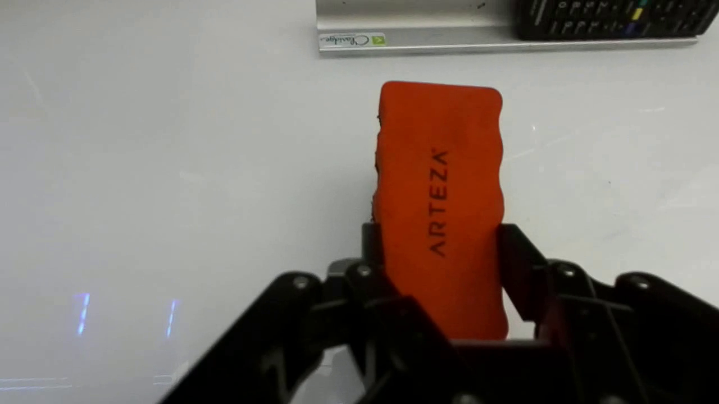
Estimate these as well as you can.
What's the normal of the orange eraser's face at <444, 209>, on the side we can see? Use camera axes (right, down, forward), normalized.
x=0.04, y=-0.22, z=-0.97
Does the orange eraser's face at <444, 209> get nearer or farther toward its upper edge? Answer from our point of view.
Farther.
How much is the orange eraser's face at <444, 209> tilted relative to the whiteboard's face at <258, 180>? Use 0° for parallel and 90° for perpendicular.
16°.
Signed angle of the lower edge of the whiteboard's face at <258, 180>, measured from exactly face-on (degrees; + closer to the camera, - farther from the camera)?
32
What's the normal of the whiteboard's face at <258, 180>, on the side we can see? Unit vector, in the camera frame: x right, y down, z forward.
x=0.07, y=-0.48, z=-0.88
